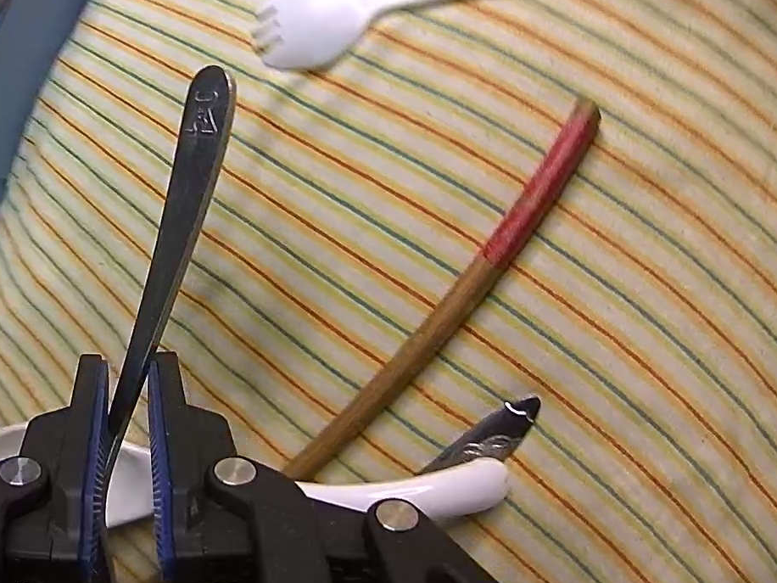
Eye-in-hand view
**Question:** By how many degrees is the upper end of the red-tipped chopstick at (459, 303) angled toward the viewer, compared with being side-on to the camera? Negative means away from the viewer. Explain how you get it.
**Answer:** Ends: upper (593, 103); lower (290, 478)
Axis, lower to upper (right, down, forward): [0.64, -0.75, -0.15]
Result: 5

